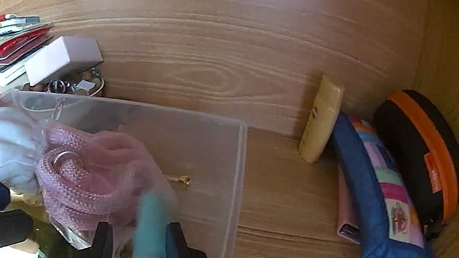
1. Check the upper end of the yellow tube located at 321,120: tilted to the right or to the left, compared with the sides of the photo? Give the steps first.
Ends: upper 333,78; lower 305,161
Result: Right.
